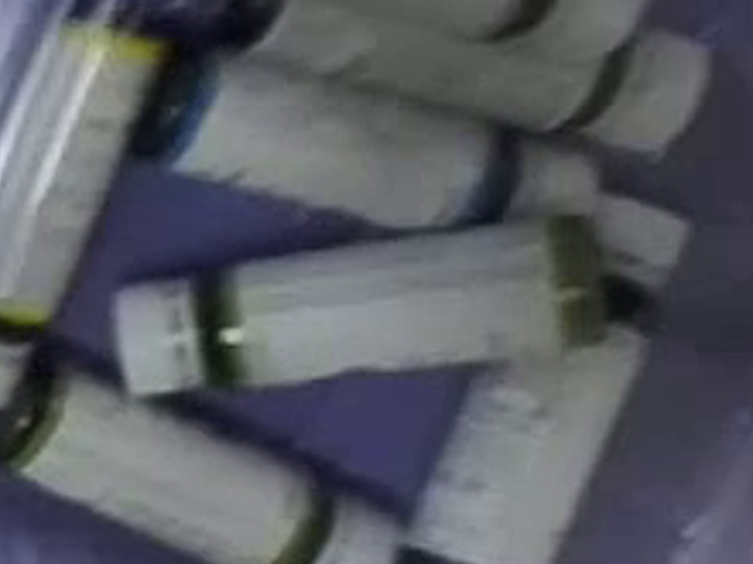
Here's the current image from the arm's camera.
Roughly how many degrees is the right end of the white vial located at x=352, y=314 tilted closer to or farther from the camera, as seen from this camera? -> farther by 4°
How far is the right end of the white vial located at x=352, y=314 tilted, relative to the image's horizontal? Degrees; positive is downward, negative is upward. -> -8
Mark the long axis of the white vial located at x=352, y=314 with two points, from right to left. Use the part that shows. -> x=607, y=278 and x=116, y=346
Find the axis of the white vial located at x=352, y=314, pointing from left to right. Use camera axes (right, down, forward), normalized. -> (0.99, -0.15, 0.08)
